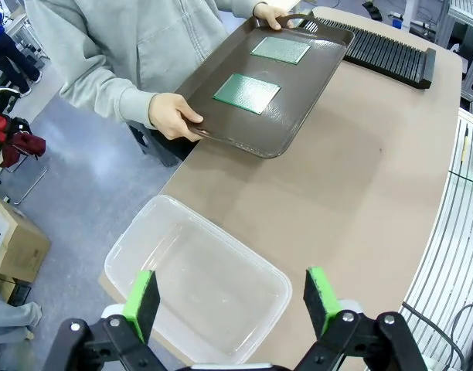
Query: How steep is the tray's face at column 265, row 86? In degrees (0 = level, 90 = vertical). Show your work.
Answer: Normal (right, down, forward): [-0.26, -0.45, -0.86]
Up: [-0.19, -0.43, -0.88]
Result: 5°
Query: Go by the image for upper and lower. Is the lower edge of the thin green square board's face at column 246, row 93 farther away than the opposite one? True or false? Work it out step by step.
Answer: Normal (right, down, forward): [-0.26, -0.45, -0.86]
Result: false
